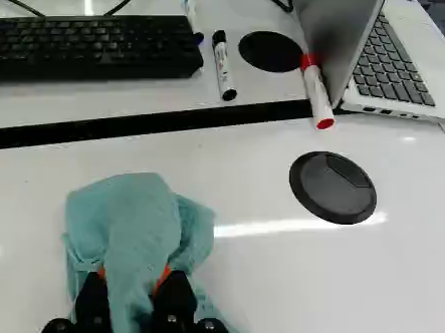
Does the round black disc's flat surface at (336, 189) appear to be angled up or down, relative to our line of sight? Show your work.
Normal (right, down, forward): (0.29, -0.57, -0.77)
Result: up
